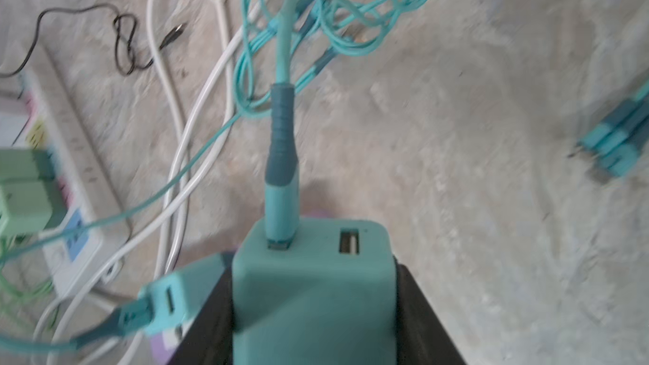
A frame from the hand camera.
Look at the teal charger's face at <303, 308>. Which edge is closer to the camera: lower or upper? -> The upper edge
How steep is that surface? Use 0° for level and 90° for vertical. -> 23°
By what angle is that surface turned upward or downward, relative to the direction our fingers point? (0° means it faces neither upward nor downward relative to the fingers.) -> 25° upward
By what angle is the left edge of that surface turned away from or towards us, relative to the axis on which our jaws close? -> 5° away from us
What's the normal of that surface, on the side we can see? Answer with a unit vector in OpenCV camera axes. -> [-0.06, 0.25, -0.97]
